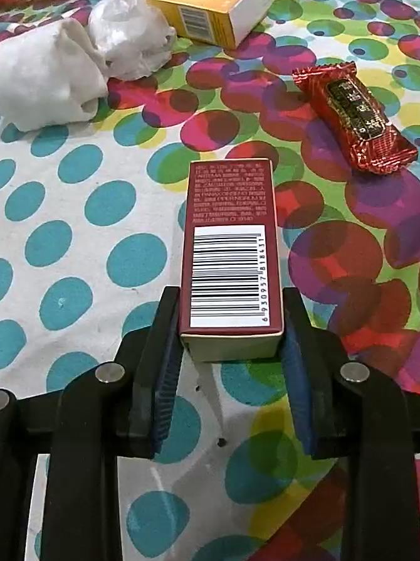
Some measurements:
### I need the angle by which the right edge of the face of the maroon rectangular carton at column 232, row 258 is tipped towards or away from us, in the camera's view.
2° towards

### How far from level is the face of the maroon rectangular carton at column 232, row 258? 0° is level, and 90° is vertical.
5°

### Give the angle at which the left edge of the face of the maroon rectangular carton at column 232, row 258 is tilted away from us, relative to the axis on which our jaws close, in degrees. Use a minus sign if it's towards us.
2

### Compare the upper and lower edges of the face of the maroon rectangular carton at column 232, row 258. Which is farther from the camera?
upper

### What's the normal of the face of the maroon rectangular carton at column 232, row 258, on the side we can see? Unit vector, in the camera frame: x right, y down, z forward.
x=-0.08, y=-0.39, z=-0.92

